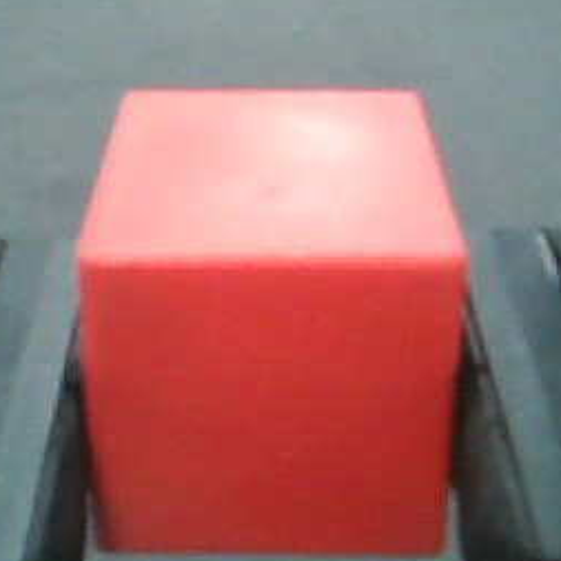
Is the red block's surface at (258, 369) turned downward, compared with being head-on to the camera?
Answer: yes
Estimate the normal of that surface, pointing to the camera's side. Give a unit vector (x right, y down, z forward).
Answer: [0.01, 0.61, -0.79]
